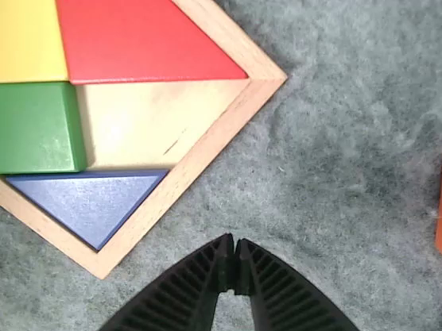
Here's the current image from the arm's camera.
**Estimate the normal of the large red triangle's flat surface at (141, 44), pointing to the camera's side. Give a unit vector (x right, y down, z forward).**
x=-0.11, y=0.20, z=-0.97

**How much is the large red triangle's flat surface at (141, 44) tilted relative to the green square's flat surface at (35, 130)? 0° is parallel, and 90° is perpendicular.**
1°

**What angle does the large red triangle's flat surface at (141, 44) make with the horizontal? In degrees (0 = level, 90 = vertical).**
1°

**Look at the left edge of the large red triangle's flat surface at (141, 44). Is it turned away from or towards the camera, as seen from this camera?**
away from the camera

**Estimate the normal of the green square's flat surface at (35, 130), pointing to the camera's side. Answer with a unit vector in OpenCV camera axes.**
x=-0.11, y=0.19, z=-0.98

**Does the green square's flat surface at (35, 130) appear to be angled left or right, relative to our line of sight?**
left

